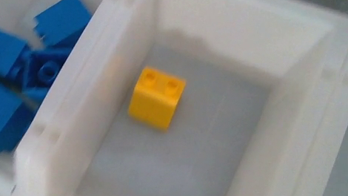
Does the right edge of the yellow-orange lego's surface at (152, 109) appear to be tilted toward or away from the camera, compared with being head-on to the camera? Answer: toward
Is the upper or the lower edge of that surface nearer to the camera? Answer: upper
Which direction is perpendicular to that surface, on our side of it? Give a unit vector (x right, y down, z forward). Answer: x=-0.32, y=0.67, z=-0.67
